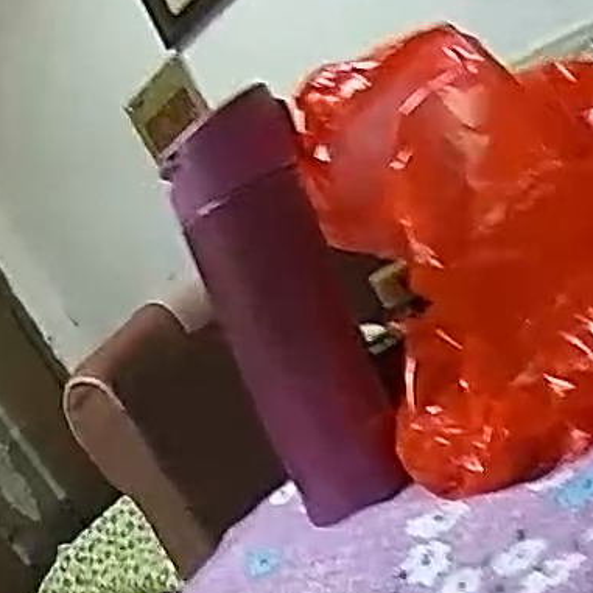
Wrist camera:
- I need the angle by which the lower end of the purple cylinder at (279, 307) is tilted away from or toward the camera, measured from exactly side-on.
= 0 degrees.
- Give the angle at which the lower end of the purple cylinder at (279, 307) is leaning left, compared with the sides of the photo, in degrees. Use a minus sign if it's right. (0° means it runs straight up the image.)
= -21
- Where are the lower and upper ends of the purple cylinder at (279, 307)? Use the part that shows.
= (363, 509) and (208, 104)
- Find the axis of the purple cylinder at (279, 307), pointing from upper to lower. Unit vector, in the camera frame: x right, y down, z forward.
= [0.40, 0.92, 0.00]
